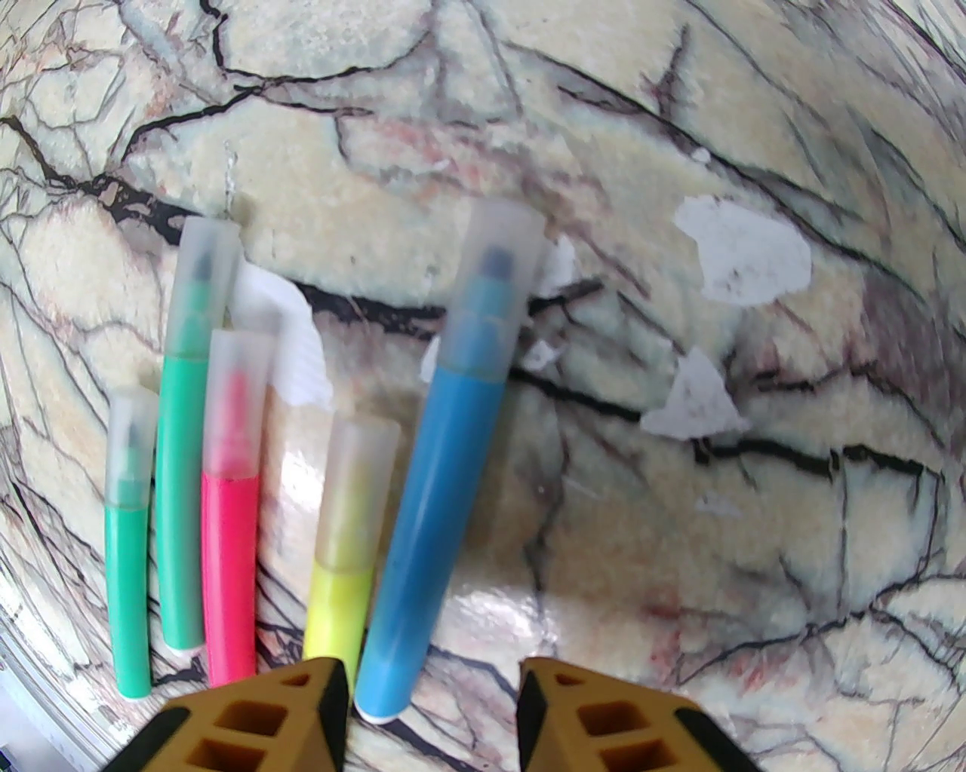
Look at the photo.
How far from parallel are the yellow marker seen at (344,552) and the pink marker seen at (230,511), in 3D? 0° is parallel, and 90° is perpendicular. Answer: 4°
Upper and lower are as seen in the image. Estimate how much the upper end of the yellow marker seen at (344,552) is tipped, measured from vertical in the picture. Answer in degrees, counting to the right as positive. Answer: 9
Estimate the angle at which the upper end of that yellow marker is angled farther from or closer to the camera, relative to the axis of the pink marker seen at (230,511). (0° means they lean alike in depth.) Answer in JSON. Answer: {"direction": "farther", "degrees": 3}
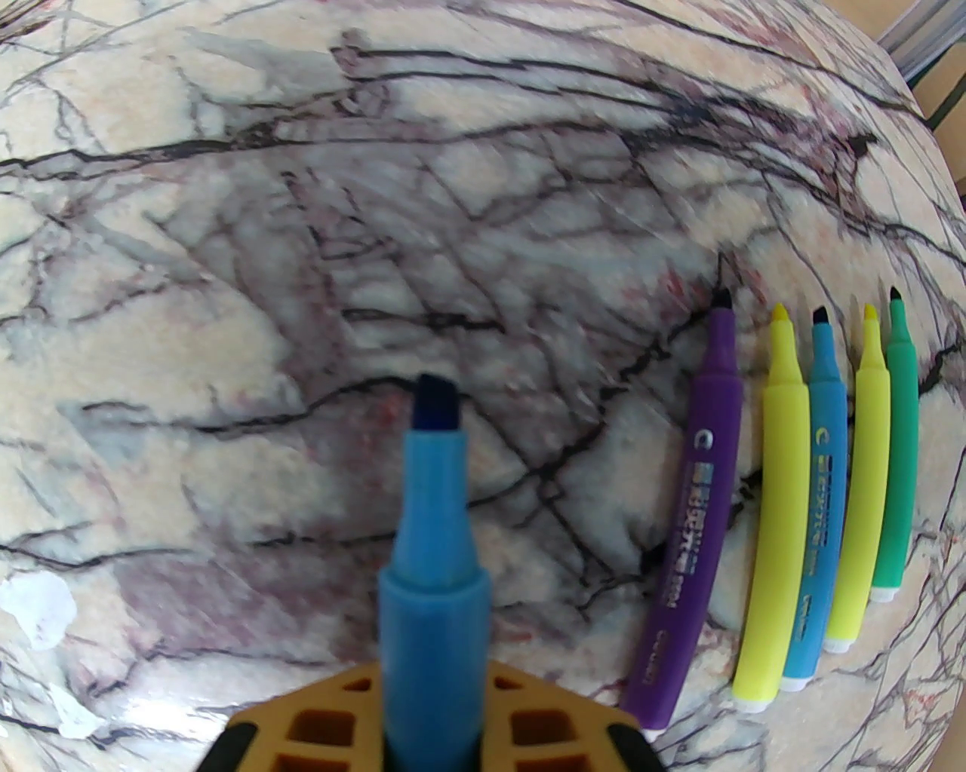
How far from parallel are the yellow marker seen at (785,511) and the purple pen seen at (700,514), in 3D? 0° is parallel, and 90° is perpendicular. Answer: 9°
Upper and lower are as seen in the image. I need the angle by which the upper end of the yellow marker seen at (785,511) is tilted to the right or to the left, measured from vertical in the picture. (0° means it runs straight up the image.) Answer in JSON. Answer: {"direction": "right", "degrees": 4}
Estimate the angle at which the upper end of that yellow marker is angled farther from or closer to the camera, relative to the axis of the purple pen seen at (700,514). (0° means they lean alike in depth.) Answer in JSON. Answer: {"direction": "closer", "degrees": 6}
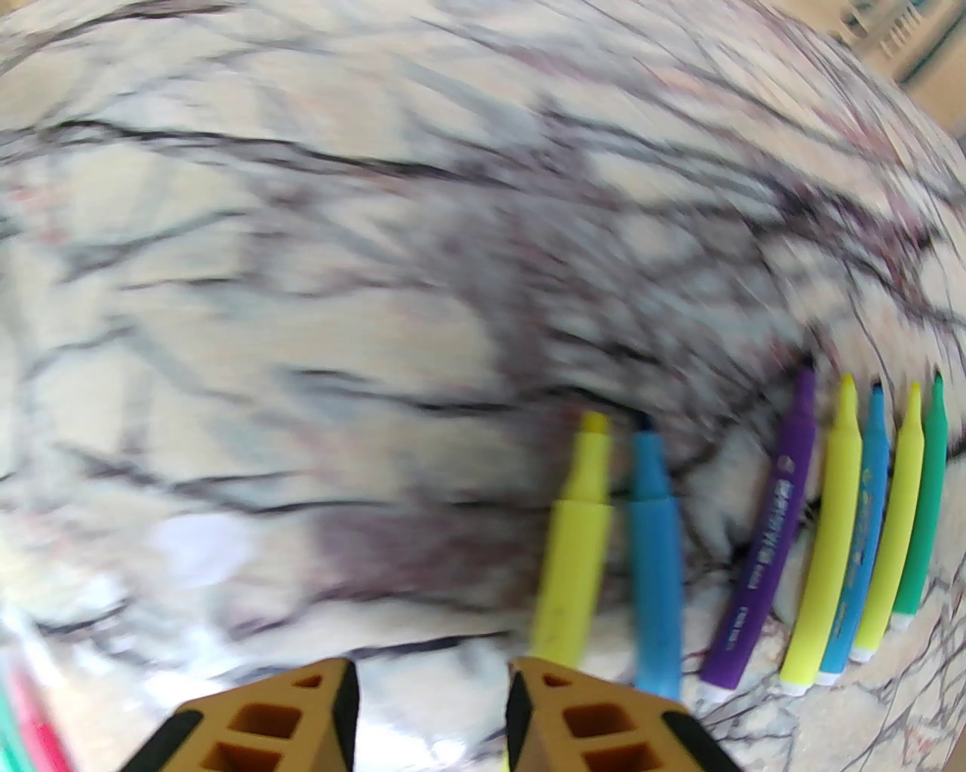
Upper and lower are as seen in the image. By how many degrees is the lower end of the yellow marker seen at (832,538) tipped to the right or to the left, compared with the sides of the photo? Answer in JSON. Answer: {"direction": "left", "degrees": 9}
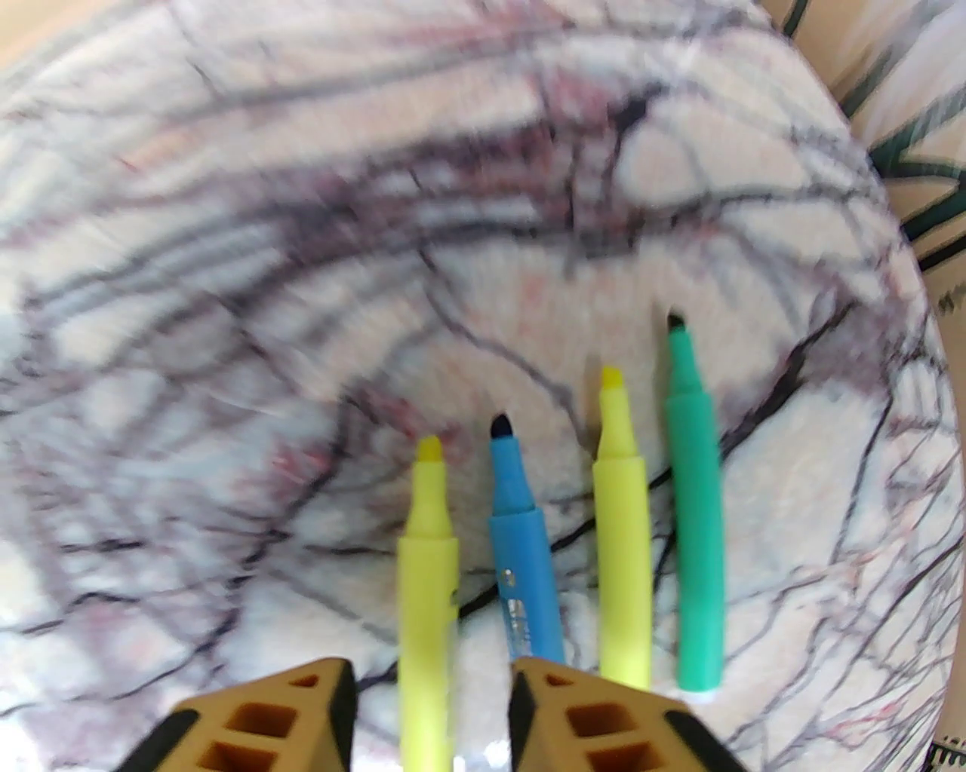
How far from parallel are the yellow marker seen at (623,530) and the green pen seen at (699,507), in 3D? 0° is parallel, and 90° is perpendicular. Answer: 1°
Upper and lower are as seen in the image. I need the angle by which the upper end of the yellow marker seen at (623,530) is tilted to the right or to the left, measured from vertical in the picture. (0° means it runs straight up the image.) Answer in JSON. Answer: {"direction": "left", "degrees": 3}
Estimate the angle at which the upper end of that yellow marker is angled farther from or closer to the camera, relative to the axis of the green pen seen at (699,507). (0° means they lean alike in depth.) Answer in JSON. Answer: {"direction": "farther", "degrees": 1}
